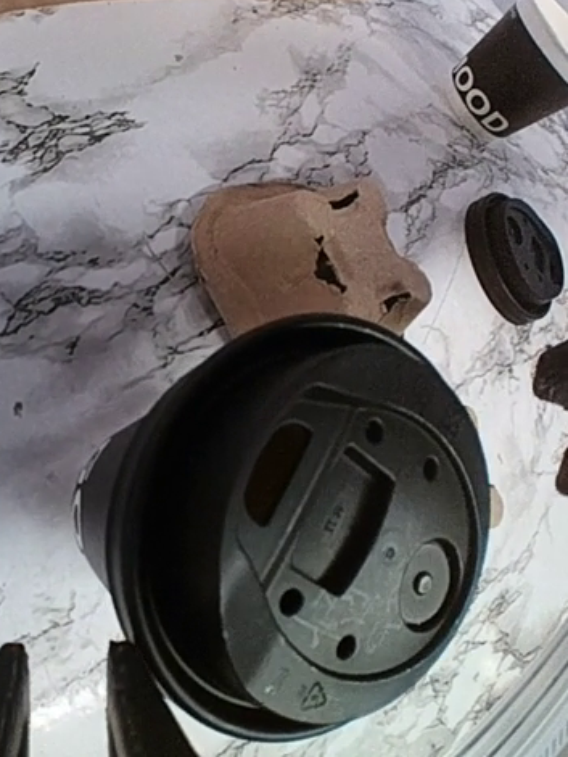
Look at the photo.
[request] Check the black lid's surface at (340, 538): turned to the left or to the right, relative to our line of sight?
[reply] To the right
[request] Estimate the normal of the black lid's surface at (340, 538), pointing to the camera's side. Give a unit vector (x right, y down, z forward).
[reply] x=0.52, y=-0.16, z=-0.84
